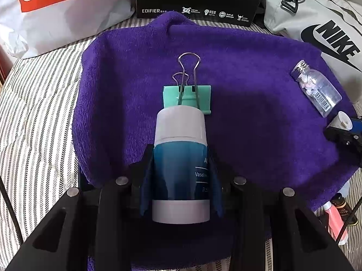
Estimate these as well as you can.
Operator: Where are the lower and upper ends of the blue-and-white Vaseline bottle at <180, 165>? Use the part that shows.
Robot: <182, 224> and <178, 105>
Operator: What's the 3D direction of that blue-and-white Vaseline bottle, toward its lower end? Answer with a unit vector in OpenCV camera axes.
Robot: [0.03, 0.95, -0.30]
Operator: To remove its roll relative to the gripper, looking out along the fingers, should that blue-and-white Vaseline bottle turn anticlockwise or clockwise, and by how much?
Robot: Turn it clockwise by 2°.
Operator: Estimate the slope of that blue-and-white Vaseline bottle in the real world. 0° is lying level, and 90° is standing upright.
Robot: 5°.
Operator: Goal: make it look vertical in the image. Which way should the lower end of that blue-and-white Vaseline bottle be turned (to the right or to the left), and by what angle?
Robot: Turn it to the left by 2°.
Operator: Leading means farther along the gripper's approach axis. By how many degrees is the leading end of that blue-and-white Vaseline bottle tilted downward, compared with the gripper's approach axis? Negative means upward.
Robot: -47
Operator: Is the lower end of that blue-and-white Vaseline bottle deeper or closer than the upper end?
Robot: Closer.
